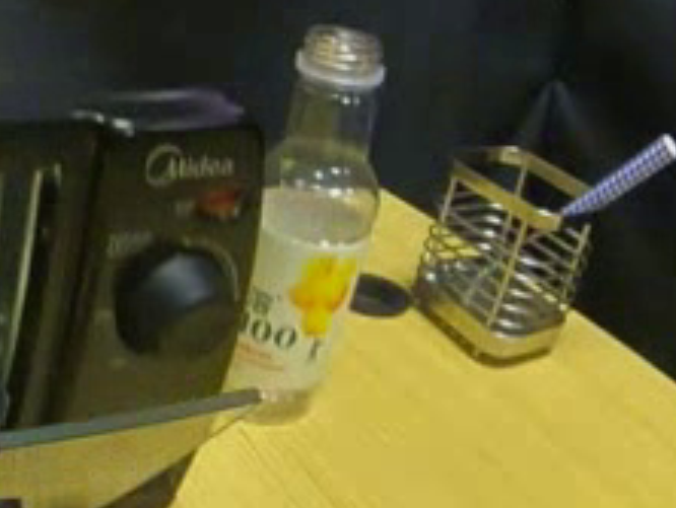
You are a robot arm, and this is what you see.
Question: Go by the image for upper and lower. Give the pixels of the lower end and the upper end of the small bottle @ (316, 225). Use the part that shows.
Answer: (272, 423) and (336, 25)

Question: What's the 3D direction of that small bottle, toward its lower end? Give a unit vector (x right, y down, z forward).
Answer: [-0.16, 0.97, 0.21]

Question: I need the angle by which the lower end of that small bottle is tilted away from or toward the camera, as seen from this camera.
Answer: 11° away from the camera

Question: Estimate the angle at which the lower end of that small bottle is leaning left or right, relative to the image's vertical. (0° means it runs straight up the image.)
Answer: 9° left

